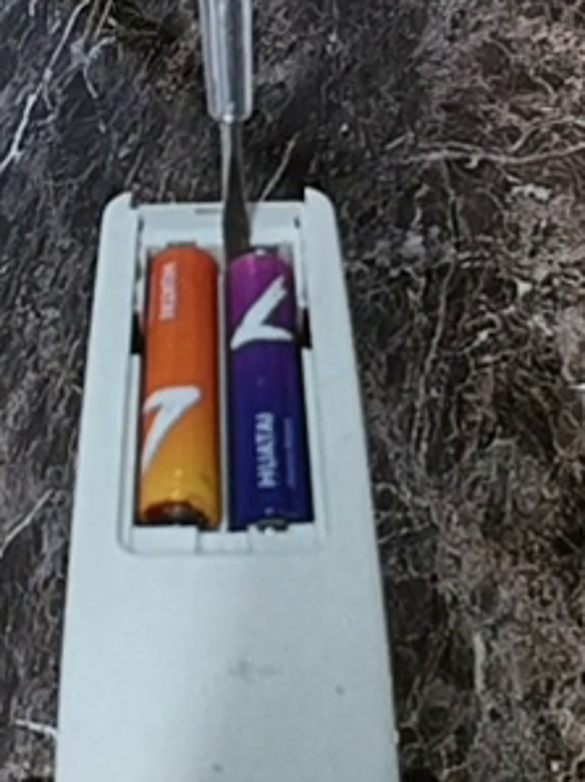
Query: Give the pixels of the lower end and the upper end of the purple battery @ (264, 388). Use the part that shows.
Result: (271, 526) and (255, 250)
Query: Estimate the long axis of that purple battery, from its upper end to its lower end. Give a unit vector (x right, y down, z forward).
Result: [0.07, 0.80, -0.60]
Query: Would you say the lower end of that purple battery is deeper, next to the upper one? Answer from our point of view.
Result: nope
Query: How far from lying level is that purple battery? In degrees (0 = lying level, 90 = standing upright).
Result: 7°
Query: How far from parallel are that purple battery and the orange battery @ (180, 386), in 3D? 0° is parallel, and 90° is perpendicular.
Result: 1°
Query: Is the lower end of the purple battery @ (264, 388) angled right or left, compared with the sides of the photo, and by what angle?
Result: right by 3°
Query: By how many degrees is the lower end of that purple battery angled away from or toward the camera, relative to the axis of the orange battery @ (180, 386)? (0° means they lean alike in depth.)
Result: 0°
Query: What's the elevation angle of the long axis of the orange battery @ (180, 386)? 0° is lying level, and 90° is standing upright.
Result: 7°
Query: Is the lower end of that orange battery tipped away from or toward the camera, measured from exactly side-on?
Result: toward
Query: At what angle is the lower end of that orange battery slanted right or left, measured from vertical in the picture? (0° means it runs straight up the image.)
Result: left by 1°
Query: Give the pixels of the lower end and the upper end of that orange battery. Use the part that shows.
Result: (177, 525) and (184, 248)
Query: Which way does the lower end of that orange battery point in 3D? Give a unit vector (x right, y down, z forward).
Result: [0.06, 0.80, -0.60]
